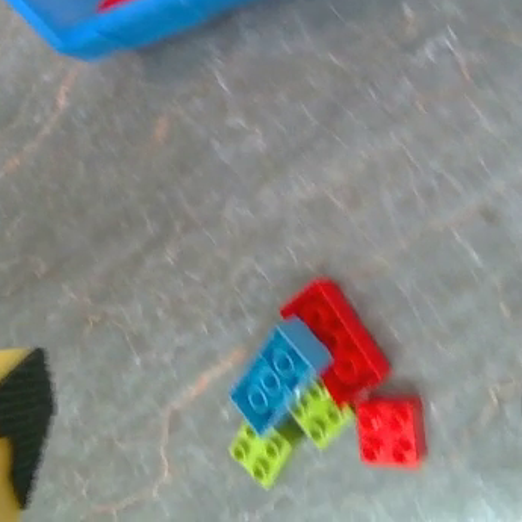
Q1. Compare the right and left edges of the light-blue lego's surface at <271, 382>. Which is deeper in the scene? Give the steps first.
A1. Normal (right, down, forward): [-0.62, 0.18, -0.76]
Result: Left.

